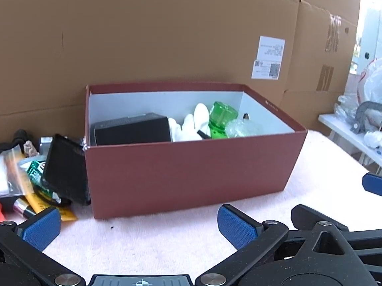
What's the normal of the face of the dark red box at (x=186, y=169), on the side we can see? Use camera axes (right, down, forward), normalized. x=0.33, y=0.57, z=-0.75
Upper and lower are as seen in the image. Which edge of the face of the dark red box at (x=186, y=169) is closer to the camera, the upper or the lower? the upper edge
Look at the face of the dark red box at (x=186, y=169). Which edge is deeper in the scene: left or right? the right edge
